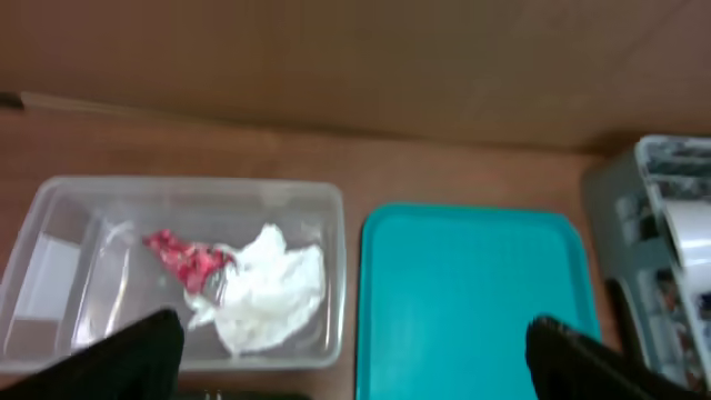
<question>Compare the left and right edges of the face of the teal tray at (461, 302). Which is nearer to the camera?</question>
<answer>left</answer>
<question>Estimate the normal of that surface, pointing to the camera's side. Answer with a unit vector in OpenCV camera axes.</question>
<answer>(0.08, -0.37, -0.92)</answer>
